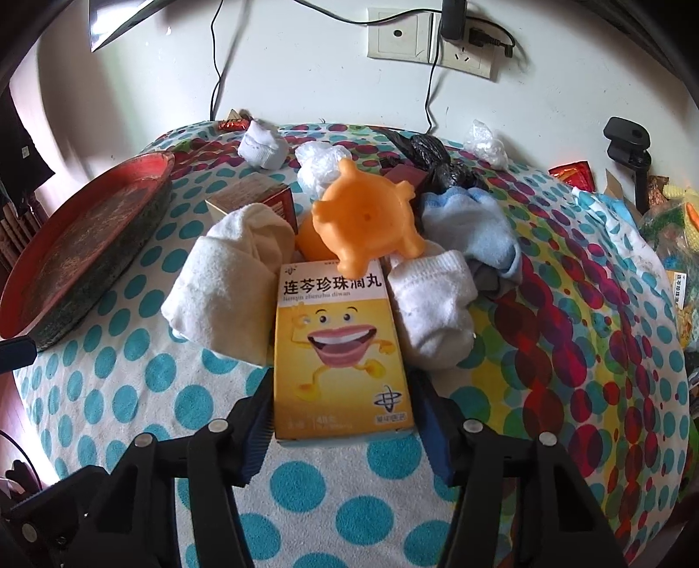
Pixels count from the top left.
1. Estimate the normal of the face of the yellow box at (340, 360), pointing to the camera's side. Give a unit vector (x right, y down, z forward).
(0.00, -0.65, -0.76)
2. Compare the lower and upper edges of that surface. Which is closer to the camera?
lower
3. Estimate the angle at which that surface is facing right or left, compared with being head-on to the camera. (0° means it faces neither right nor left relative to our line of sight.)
left by 2 deg
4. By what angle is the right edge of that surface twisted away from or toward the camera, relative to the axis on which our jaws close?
toward by 1 deg
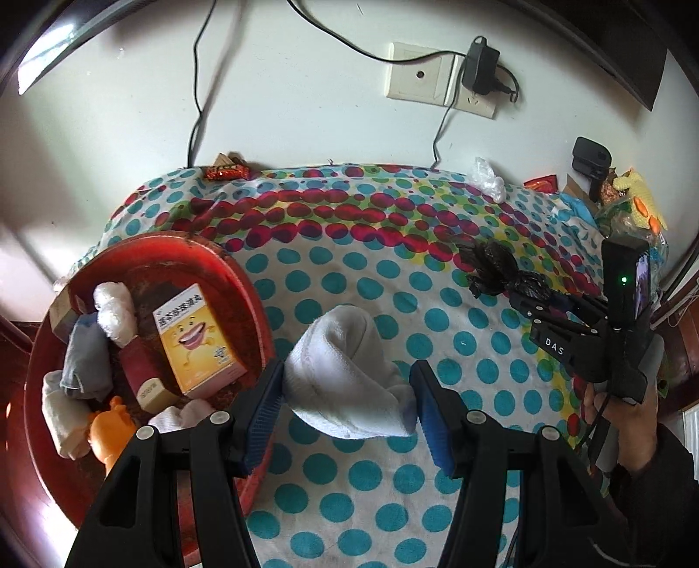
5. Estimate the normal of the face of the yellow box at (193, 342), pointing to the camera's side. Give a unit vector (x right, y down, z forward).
(0.05, -0.57, -0.82)
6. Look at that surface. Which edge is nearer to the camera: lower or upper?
lower
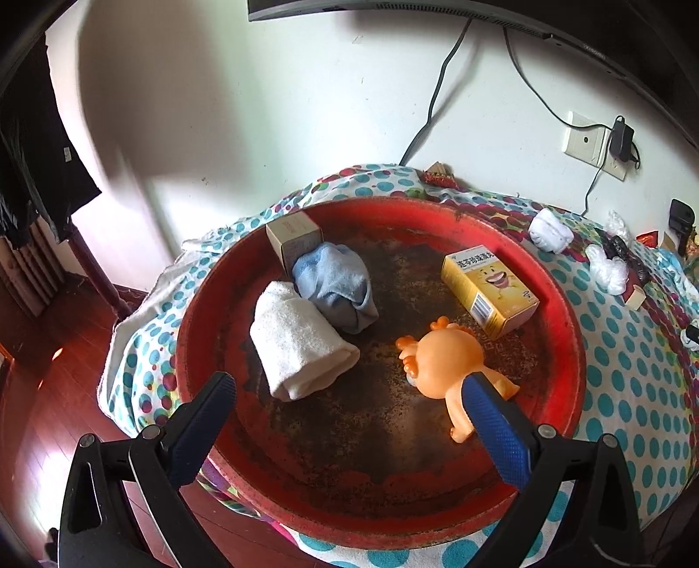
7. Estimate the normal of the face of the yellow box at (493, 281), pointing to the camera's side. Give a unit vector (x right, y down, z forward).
(-0.06, -0.71, -0.70)
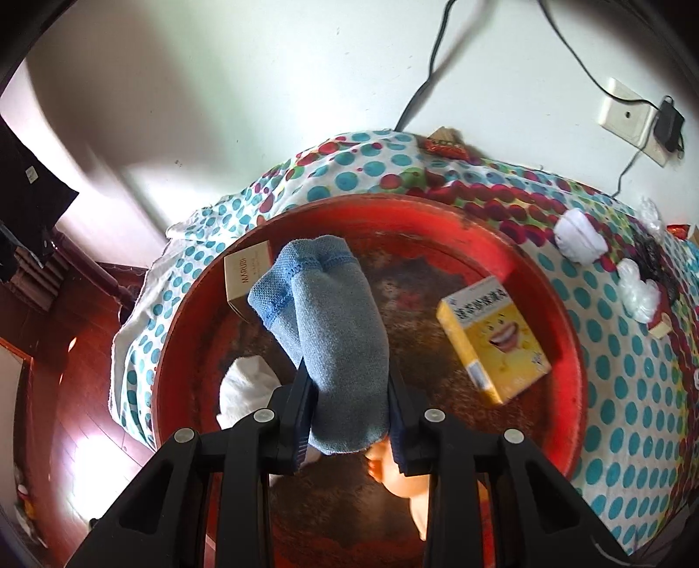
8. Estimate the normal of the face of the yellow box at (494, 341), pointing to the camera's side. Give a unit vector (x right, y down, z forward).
(-0.12, -0.51, -0.85)
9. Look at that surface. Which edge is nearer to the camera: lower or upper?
lower
